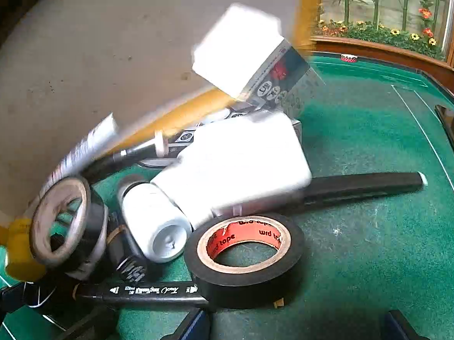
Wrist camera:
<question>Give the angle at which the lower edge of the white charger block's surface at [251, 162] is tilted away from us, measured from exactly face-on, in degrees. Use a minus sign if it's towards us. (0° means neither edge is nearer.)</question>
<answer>-19</answer>
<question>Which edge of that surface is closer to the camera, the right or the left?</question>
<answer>right</answer>
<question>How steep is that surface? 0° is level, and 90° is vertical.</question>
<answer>35 degrees</answer>
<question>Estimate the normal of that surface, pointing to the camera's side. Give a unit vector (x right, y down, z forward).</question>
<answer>(-0.31, -0.28, -0.91)</answer>
